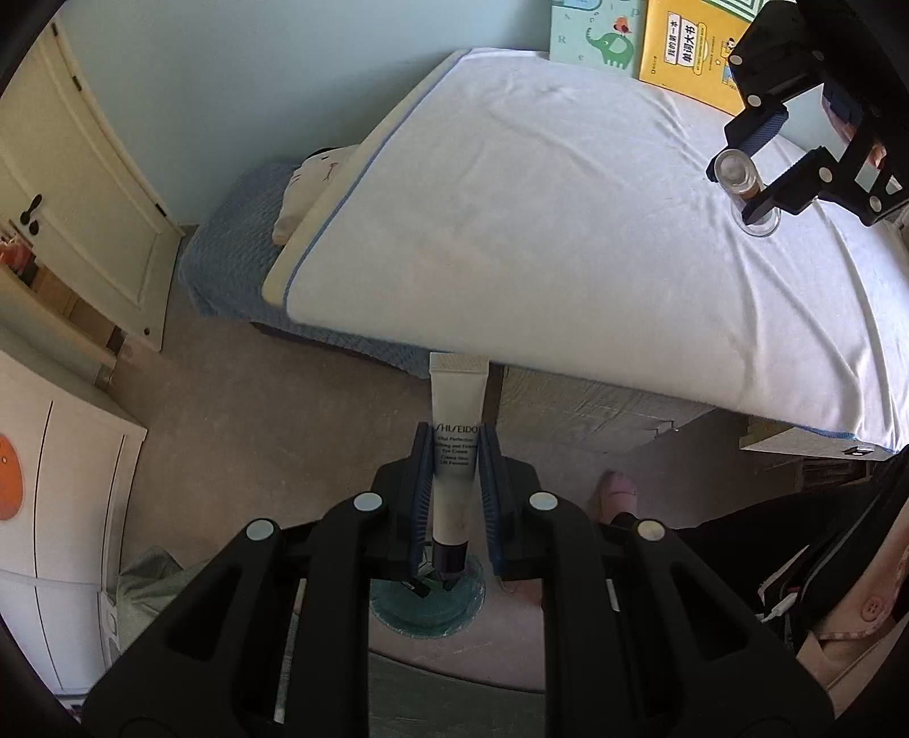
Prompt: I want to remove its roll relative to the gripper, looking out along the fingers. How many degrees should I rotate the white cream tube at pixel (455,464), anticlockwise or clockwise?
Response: Turn it 2° anticlockwise.

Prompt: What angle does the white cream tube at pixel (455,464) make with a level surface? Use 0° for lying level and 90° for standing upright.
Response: 25°.

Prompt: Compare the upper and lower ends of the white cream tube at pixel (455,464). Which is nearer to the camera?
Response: Upper.

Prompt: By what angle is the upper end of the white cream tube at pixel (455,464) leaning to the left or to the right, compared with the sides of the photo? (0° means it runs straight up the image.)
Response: 2° right.

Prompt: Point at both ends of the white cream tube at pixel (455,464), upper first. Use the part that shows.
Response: (459,354) and (450,573)

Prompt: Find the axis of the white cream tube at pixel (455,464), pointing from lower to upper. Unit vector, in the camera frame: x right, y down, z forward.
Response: [0.04, -1.00, -0.07]

